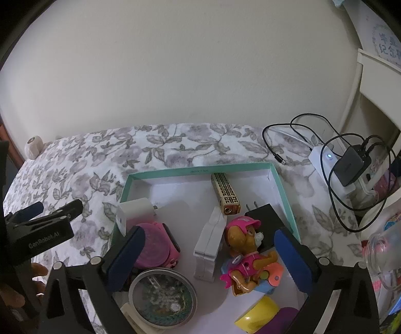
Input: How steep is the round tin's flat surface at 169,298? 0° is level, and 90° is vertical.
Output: 13 degrees
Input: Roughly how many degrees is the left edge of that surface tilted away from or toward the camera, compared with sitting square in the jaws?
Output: toward the camera by 4 degrees
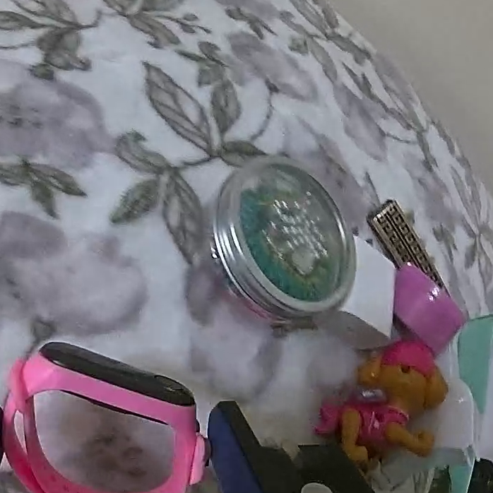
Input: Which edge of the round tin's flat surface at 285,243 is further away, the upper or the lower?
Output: the upper edge
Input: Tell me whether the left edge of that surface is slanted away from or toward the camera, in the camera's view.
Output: toward the camera
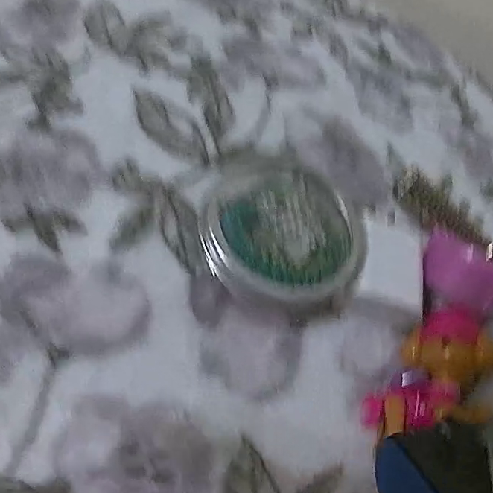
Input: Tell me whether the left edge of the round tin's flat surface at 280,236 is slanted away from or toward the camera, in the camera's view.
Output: toward the camera
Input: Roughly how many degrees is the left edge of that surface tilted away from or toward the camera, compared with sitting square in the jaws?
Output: toward the camera by 8 degrees
